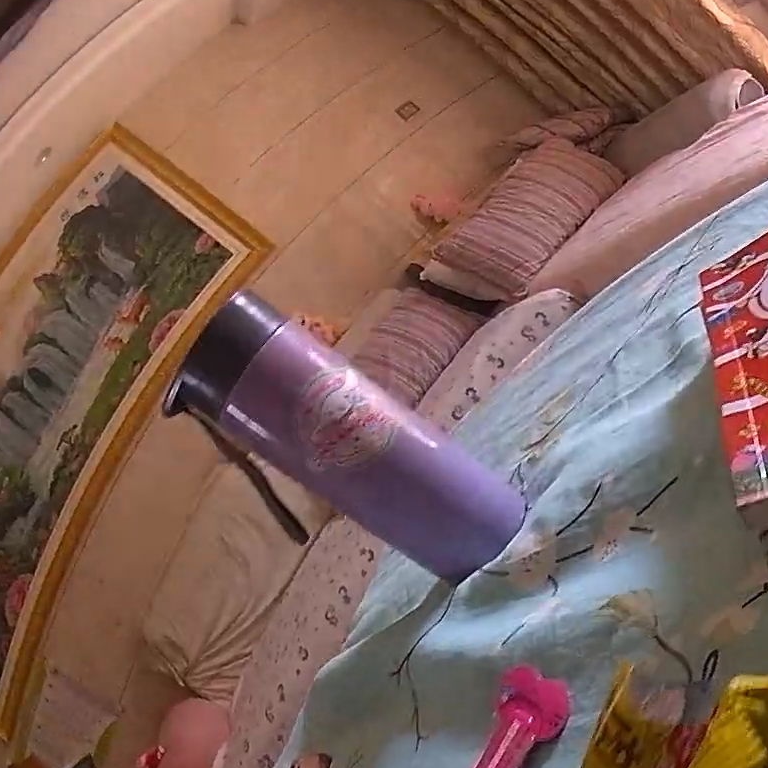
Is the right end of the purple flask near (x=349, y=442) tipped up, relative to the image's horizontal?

No

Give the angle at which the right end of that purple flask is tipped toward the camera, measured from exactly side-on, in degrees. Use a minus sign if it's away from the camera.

-2

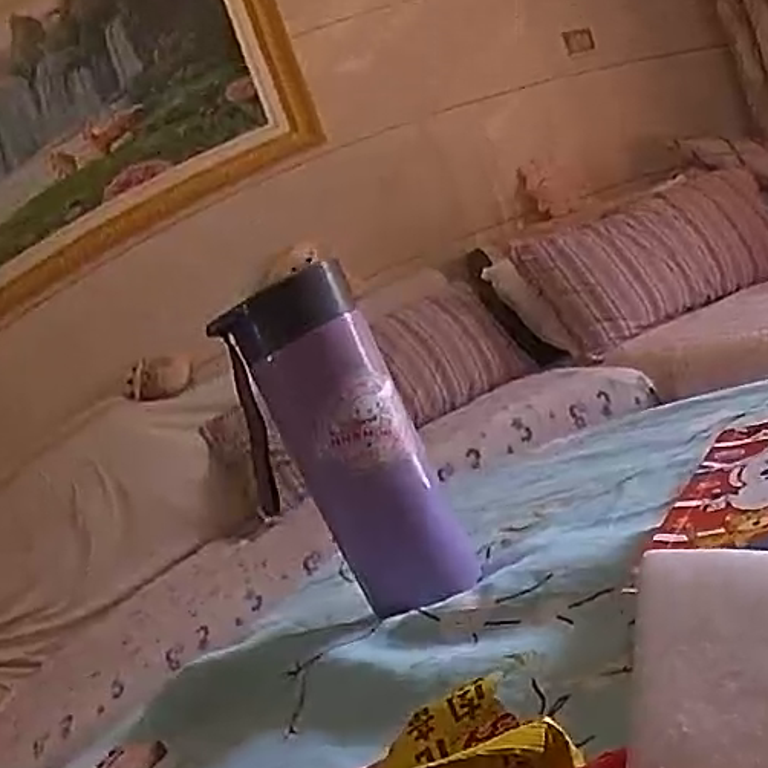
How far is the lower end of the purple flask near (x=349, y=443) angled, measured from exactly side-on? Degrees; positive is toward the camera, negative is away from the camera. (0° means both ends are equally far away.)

-4

